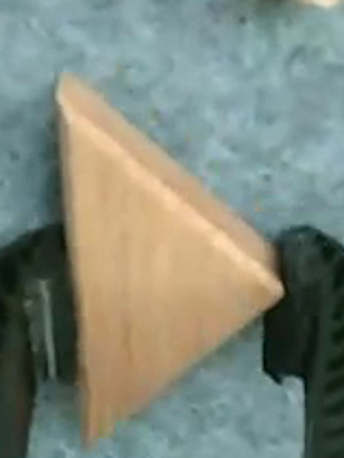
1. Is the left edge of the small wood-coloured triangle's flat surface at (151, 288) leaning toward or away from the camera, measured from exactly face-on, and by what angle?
3° away
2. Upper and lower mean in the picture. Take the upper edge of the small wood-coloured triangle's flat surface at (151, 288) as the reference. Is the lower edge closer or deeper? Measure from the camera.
deeper
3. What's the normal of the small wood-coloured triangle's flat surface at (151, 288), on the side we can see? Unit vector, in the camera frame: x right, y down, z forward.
[-0.03, 0.48, -0.87]
